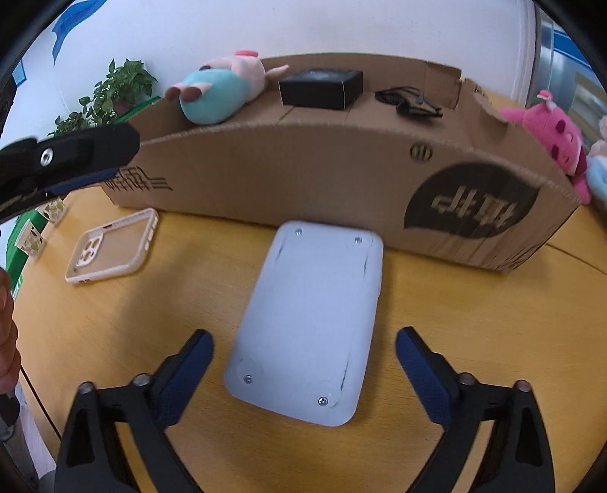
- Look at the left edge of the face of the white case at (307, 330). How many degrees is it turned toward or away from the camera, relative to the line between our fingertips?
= away by 8°
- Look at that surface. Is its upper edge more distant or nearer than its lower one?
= more distant
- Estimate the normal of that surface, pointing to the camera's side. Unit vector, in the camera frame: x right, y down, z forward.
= x=-0.14, y=-0.57, z=-0.81
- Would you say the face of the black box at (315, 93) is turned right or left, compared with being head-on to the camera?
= left
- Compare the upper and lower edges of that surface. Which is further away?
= lower
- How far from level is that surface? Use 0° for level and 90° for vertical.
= 88°
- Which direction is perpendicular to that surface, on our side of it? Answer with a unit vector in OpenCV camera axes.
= x=-0.45, y=0.74, z=-0.50
